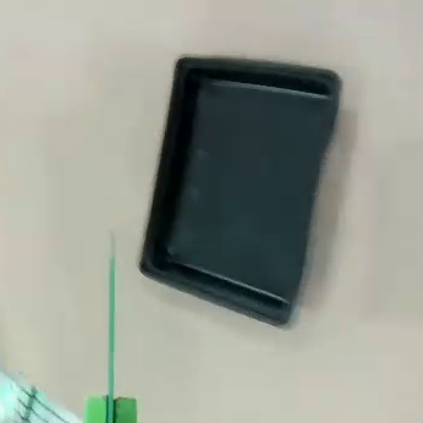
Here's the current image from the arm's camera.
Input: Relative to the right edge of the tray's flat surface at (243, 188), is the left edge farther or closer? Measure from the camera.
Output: Farther.
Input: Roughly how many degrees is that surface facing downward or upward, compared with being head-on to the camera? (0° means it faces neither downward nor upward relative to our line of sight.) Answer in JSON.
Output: {"direction": "up", "degrees": 5}
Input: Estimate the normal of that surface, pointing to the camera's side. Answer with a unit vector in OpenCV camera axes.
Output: (-0.45, -0.04, -0.89)
